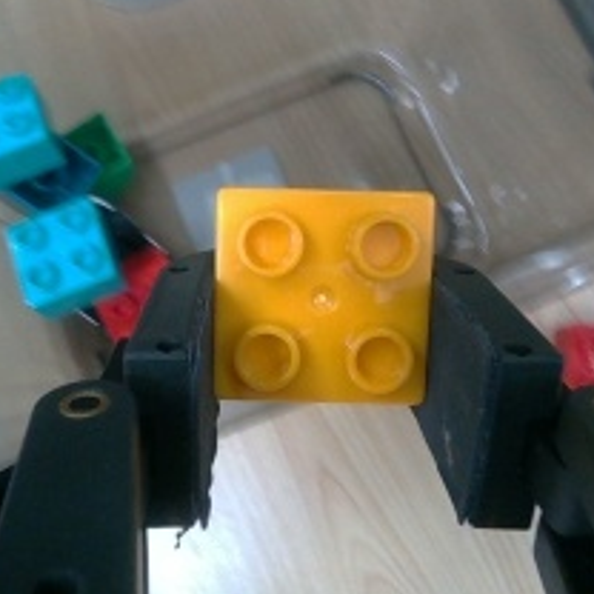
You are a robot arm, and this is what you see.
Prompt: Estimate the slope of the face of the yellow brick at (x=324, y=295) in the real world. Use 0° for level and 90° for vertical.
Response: 16 degrees.

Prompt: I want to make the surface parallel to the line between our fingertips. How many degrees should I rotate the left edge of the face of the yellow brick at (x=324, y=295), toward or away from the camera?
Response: Turn it toward the camera by 3 degrees.

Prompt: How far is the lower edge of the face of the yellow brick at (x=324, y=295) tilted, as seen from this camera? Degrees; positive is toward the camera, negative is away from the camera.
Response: -6

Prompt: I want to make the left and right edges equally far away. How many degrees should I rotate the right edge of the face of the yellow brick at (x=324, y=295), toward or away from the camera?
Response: Turn it toward the camera by 4 degrees.

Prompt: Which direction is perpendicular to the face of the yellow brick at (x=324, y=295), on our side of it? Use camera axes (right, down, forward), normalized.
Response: (0.02, 0.11, -0.99)

